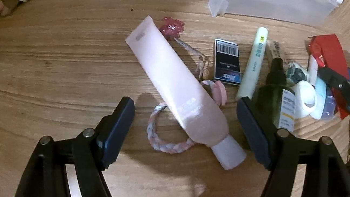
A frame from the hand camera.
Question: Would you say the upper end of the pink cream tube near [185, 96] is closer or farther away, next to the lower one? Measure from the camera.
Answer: Farther away

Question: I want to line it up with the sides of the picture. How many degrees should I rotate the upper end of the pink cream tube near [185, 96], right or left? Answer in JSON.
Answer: {"turn": "right", "degrees": 36}

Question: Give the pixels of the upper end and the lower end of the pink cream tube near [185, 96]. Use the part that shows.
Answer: [135, 24] and [238, 164]

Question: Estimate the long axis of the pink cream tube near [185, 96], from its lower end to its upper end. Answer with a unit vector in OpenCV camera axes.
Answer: x=-0.57, y=-0.81, z=0.16

